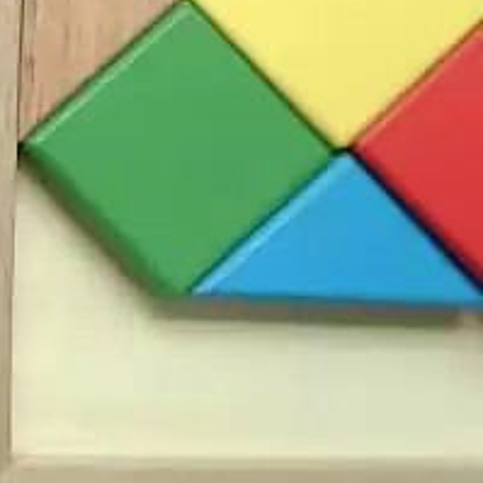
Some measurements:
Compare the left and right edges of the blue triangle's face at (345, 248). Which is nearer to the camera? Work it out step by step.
Normal (right, down, forward): x=0.44, y=0.05, z=-0.90
Result: the left edge
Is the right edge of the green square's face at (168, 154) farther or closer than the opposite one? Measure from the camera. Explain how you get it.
Normal (right, down, forward): x=0.42, y=0.02, z=-0.91
Result: farther
